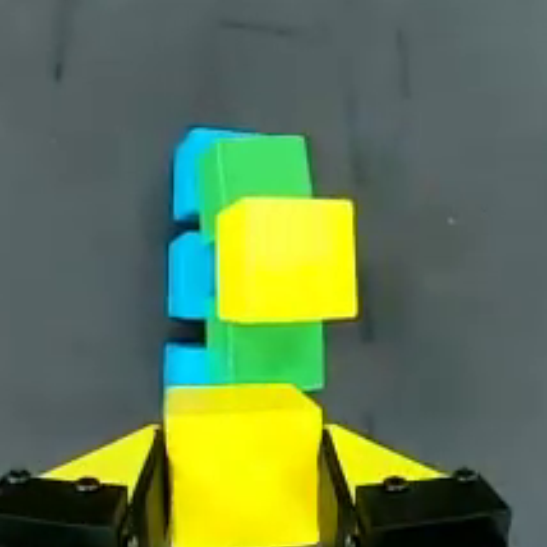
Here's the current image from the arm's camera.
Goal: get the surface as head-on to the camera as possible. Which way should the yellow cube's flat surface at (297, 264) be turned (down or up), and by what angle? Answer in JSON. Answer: {"turn": "down", "degrees": 3}
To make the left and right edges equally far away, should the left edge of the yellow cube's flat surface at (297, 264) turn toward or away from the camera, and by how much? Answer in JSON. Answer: {"turn": "away", "degrees": 20}
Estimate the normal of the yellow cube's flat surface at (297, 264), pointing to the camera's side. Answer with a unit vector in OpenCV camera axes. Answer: x=0.30, y=-0.03, z=-0.95
